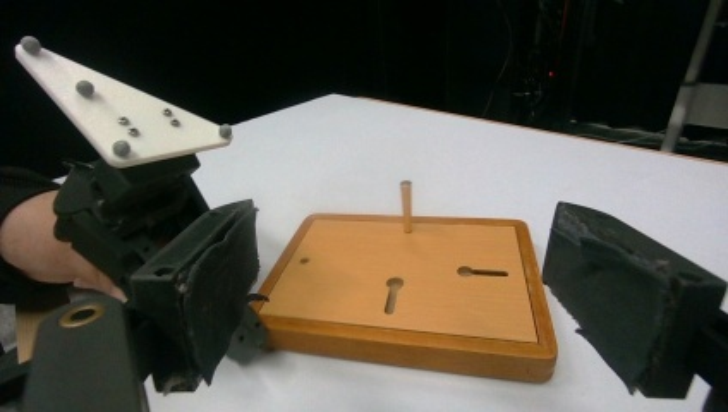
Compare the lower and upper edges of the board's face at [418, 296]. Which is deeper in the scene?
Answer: the upper edge
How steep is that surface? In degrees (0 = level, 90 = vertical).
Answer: 1 degree
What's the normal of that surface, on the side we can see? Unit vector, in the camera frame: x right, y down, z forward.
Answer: x=-0.11, y=-0.85, z=-0.51
